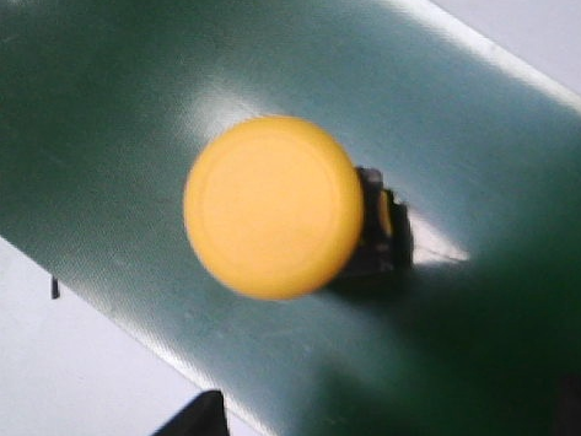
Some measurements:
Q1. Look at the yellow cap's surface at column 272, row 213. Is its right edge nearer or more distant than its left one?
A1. nearer

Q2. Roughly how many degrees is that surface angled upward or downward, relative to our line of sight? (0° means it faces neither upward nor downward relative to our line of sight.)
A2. 6° upward

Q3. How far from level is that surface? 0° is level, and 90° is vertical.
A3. 2°

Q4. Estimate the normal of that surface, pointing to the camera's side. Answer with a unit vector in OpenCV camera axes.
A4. x=-0.29, y=-0.10, z=-0.95

